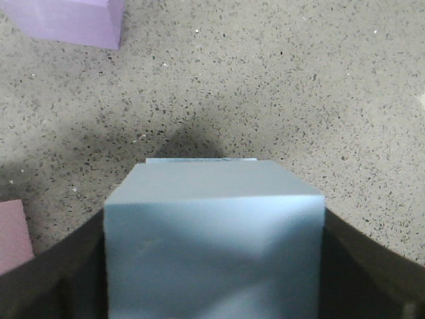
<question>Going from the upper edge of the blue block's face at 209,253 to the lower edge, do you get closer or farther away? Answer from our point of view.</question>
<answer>farther away</answer>
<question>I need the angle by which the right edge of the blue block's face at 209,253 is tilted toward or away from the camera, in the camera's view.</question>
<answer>6 degrees away</answer>
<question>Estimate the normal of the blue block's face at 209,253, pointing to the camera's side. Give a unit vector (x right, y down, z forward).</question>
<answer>x=0.11, y=0.15, z=-0.98</answer>
